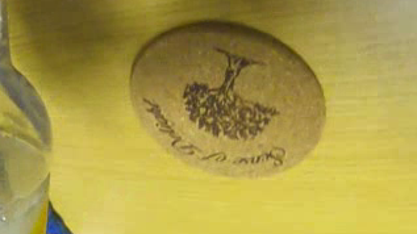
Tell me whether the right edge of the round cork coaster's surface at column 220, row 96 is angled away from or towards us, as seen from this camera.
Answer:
towards
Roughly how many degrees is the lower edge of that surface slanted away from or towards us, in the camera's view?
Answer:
away by 40°
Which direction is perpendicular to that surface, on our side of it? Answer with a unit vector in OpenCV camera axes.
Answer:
x=-0.33, y=0.65, z=-0.69
